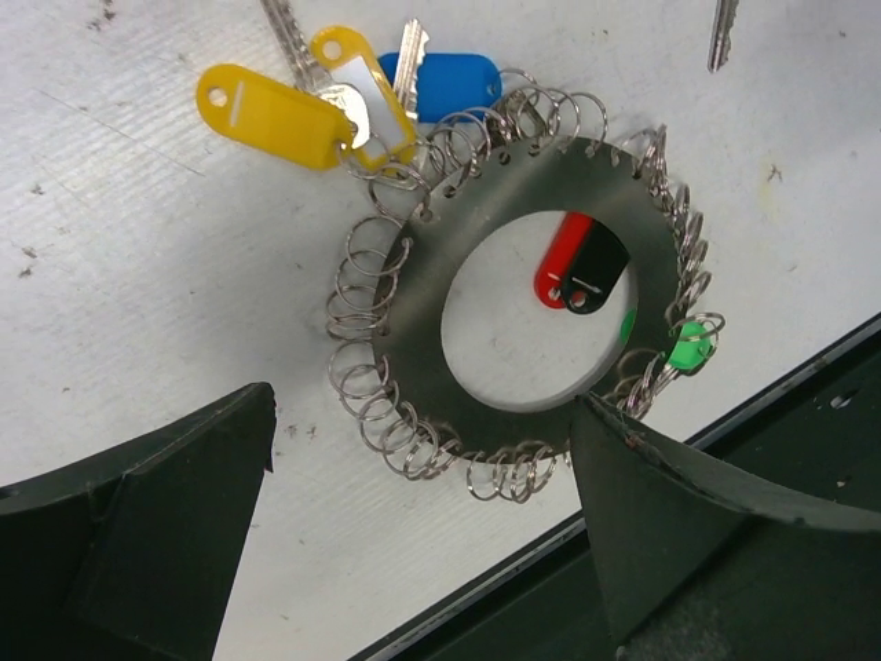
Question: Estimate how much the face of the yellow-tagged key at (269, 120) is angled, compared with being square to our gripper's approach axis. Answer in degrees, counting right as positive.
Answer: 6

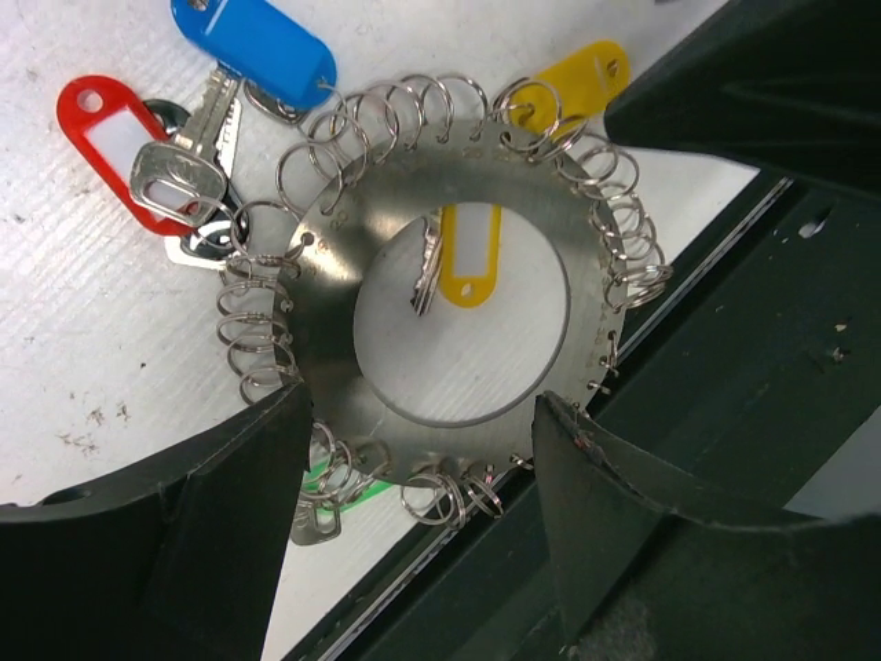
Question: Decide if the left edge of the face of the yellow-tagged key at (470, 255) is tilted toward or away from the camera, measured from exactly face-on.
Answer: toward

